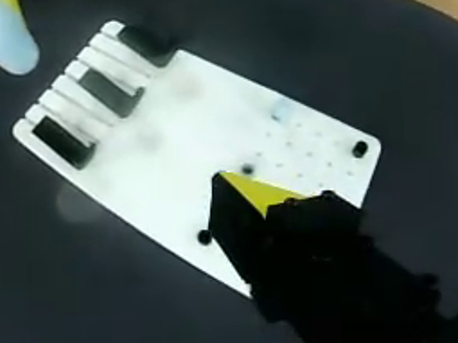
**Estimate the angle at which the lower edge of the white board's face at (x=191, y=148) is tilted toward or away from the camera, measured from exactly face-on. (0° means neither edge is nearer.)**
Toward the camera by 23 degrees

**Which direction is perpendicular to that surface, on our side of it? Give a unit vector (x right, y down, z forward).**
(0.06, -0.33, -0.94)

